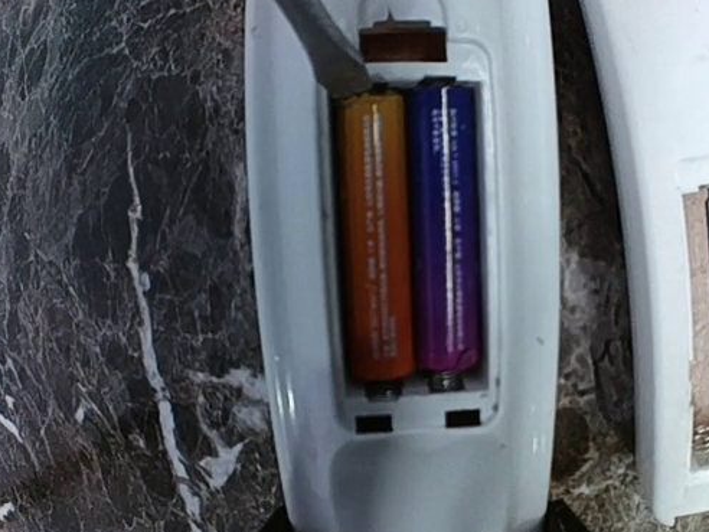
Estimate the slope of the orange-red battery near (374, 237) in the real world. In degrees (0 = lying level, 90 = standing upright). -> 1 deg
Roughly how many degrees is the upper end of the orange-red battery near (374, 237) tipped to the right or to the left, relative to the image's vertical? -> to the left by 2 deg
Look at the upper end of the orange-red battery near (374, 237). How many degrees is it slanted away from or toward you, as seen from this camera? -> toward me by 5 deg
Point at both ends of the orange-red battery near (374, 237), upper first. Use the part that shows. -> (371, 93) and (380, 380)
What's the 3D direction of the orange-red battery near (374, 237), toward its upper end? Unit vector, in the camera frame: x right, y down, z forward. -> (-0.04, -0.99, -0.13)
